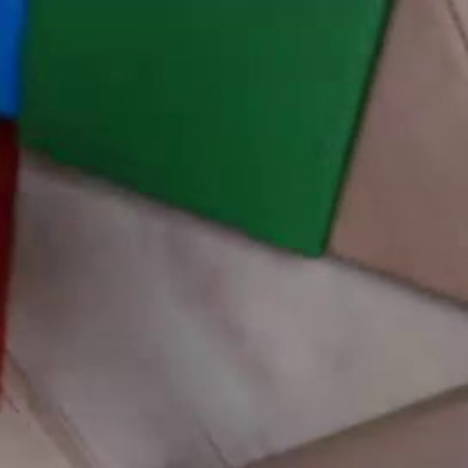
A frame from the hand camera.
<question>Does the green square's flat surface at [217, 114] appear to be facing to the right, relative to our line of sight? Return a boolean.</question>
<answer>False</answer>
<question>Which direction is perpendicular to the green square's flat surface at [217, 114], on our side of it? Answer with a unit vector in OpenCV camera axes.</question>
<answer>x=-0.40, y=0.22, z=-0.89</answer>
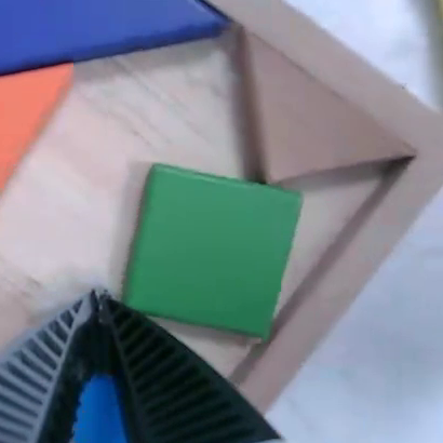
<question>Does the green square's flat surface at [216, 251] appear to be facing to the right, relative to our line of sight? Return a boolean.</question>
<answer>True</answer>
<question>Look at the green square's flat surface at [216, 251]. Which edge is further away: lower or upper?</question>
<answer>The lower edge</answer>
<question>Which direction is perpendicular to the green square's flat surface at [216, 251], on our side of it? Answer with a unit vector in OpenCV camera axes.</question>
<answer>x=0.20, y=0.12, z=-0.97</answer>
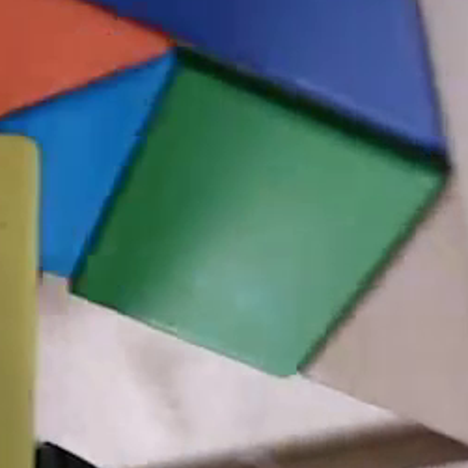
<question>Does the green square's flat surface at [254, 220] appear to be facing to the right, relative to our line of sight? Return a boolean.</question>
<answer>True</answer>
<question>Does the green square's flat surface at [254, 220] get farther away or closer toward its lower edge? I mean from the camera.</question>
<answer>Farther away</answer>
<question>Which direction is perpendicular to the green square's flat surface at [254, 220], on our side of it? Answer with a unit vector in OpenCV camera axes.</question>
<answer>x=0.11, y=0.43, z=-0.89</answer>
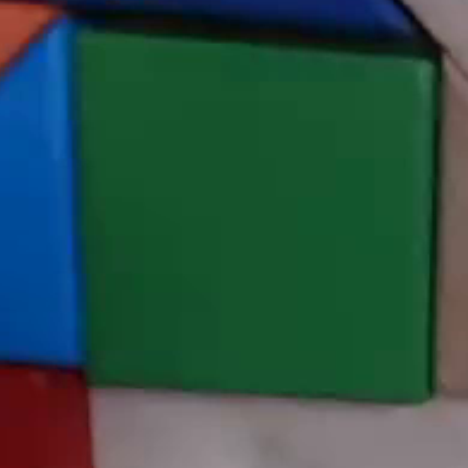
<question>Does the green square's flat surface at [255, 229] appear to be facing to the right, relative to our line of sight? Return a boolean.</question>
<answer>False</answer>
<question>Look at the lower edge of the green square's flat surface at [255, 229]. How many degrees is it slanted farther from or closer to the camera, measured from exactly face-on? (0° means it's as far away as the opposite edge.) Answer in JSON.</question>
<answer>{"direction": "farther", "degrees": 6}</answer>
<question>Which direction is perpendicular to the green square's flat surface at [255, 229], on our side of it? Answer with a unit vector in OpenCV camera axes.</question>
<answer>x=-0.42, y=0.11, z=-0.90</answer>
